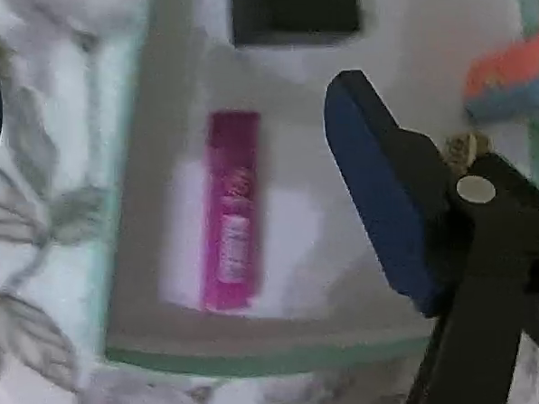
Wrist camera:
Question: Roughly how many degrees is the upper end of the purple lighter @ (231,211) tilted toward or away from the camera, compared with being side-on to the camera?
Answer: Toward the camera by 3 degrees.

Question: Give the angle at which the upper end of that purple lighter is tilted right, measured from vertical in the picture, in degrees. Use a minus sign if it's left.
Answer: 0

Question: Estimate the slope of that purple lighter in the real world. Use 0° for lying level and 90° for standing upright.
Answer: 0 degrees.

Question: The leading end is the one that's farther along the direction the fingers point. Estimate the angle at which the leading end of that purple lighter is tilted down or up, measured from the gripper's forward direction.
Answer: Up by 49 degrees.

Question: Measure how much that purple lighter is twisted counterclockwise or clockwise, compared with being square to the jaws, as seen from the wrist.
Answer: Clockwise by 1 degree.

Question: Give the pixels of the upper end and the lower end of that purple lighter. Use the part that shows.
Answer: (230,111) and (230,310)

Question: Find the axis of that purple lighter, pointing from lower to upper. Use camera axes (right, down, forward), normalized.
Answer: x=-0.03, y=-1.00, z=-0.04

